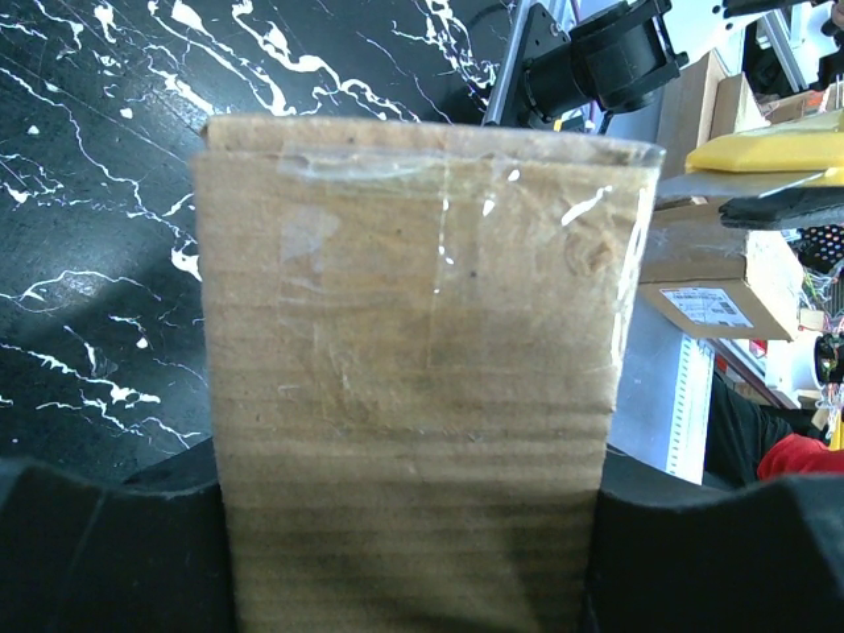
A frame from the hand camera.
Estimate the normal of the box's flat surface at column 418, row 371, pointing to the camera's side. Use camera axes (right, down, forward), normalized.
(0.06, 0.27, -0.96)
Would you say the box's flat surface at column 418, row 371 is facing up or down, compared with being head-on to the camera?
down
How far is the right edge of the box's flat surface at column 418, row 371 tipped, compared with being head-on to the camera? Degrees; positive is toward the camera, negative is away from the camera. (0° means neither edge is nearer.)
-3
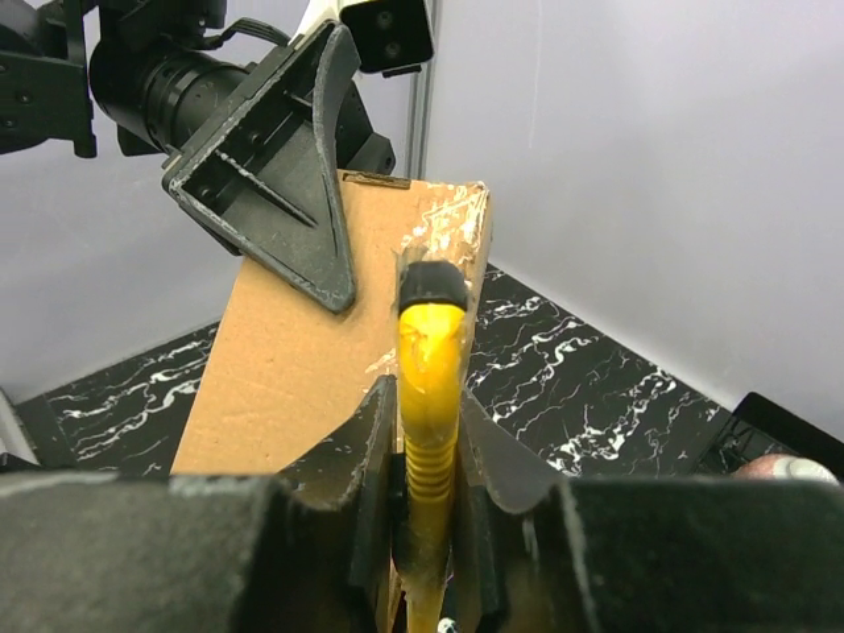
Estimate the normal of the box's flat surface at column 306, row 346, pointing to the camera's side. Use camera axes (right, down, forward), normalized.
(-0.17, -0.27, -0.95)
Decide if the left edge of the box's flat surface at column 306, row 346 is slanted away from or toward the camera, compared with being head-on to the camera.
away from the camera
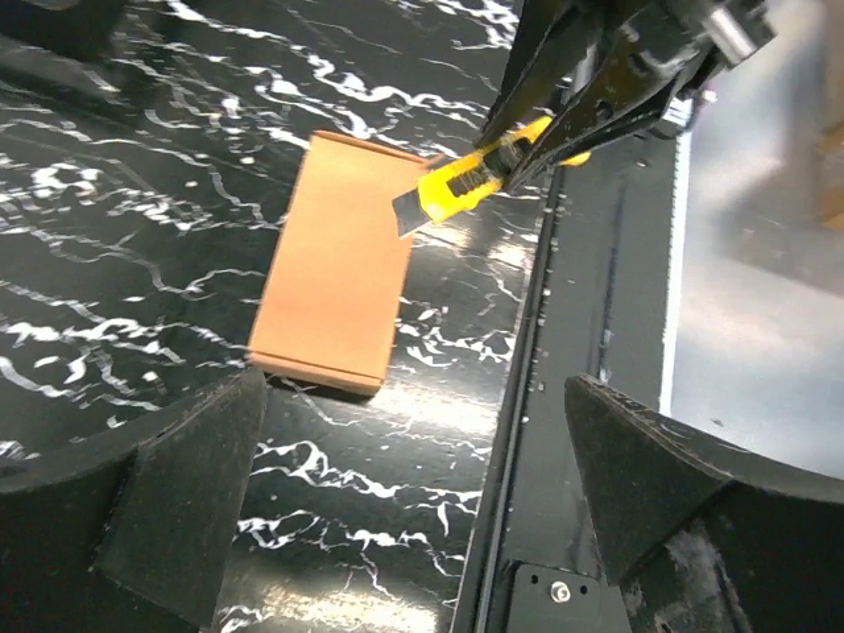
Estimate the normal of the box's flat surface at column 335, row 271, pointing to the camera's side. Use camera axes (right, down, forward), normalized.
(0.19, -0.28, -0.94)
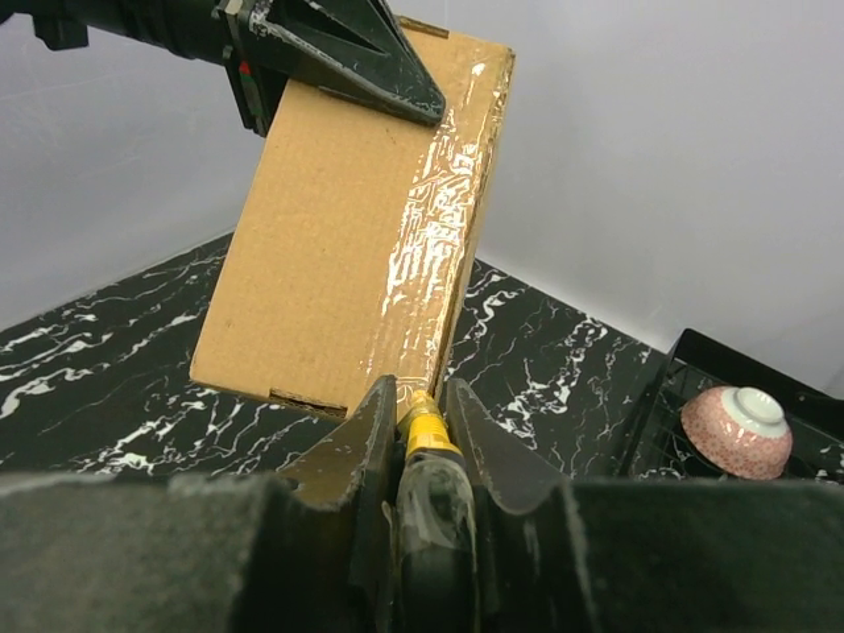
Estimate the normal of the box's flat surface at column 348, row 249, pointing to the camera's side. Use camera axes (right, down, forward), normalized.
(0.09, -0.23, -0.97)
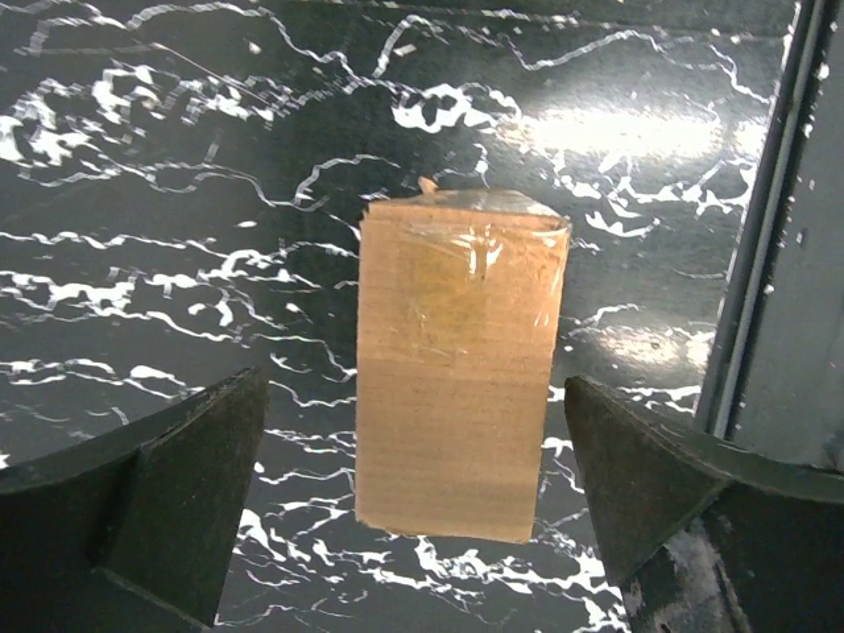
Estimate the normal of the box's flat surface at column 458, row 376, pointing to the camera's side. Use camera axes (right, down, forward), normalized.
(-0.11, 0.26, -0.96)
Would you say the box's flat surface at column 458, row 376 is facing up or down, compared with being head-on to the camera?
down
